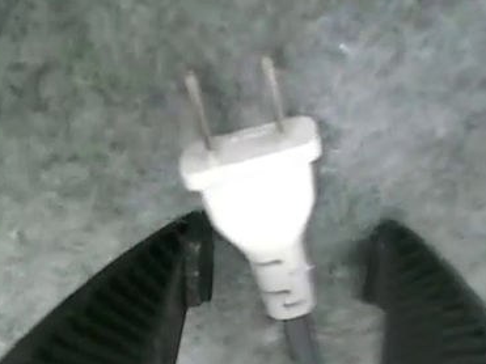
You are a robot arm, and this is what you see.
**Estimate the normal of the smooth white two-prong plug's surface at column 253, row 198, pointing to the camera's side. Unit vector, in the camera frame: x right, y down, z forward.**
[-0.01, 0.42, -0.91]

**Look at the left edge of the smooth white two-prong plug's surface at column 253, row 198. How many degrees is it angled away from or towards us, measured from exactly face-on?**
0 deg.

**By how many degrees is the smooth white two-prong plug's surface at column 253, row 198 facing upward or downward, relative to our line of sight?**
Downward by 26 deg.

